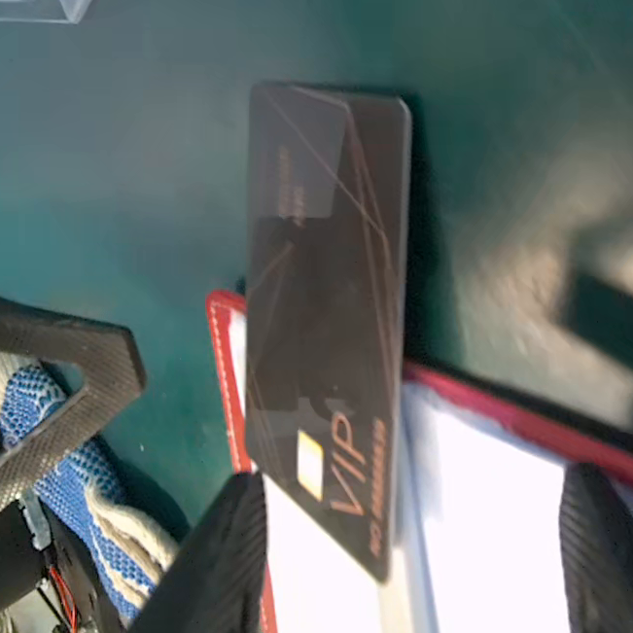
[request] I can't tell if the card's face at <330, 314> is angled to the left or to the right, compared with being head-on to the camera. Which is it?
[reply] Left
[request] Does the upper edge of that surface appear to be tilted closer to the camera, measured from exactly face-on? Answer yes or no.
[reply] Yes
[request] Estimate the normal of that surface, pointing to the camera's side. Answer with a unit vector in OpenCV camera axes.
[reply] x=-0.80, y=0.25, z=-0.54
